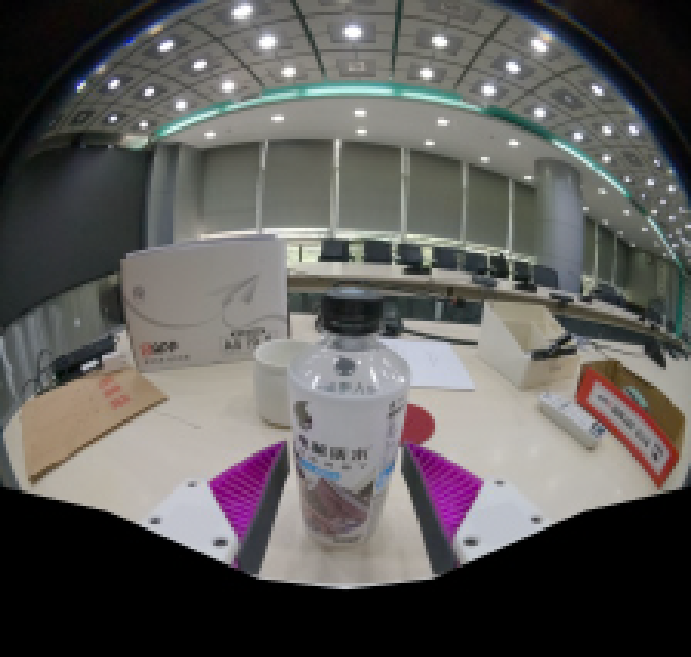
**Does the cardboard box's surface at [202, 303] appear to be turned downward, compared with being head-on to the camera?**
Yes

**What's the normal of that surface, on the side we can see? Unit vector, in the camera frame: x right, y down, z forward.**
x=0.38, y=0.32, z=-0.87

